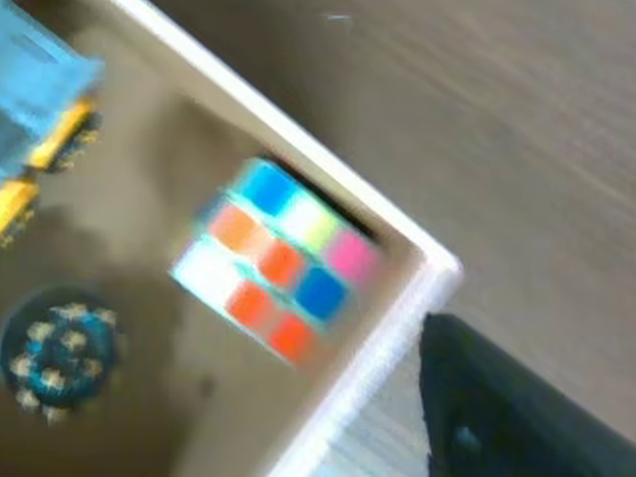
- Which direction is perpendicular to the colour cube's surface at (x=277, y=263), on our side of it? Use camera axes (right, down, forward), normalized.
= [0.25, 0.11, -0.96]
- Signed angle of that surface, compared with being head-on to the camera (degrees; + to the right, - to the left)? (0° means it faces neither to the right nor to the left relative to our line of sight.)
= 11
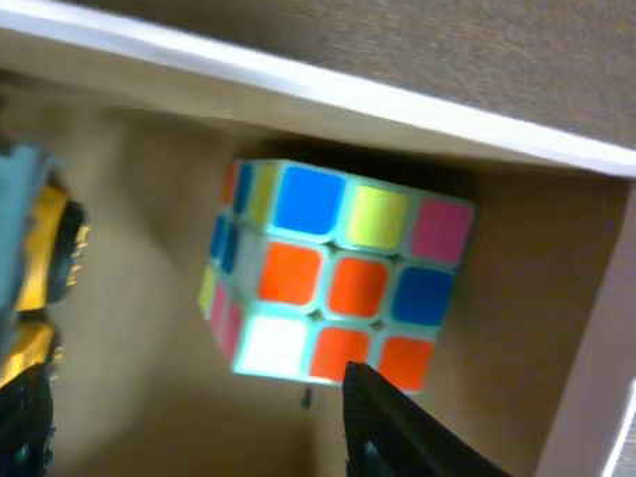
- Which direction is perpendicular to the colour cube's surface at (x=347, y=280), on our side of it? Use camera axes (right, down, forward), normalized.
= [0.39, 0.19, -0.90]
